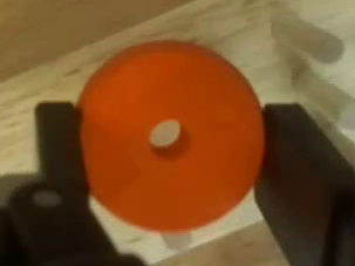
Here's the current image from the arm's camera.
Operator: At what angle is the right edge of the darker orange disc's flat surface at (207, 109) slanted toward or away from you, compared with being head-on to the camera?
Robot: Away by 9°.
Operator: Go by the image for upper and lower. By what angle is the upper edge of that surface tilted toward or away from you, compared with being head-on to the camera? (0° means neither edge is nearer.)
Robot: 0°.
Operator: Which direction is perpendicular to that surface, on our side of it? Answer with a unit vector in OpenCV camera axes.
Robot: x=0.13, y=0.02, z=-0.99
